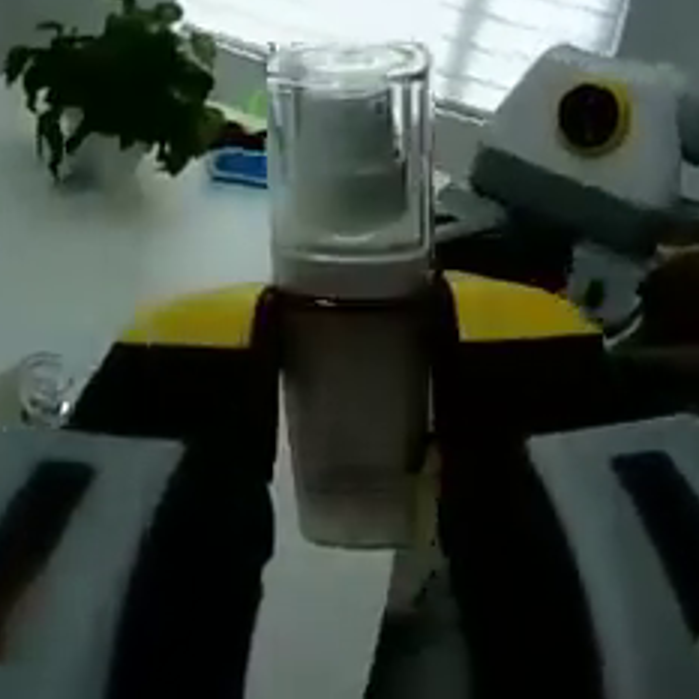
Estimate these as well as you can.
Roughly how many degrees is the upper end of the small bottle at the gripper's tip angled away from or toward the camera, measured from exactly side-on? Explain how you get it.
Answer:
Ends: upper (352, 47); lower (356, 547)
Axis, lower to upper (right, down, forward): x=-0.01, y=-0.87, z=-0.50
Result: 30° toward.
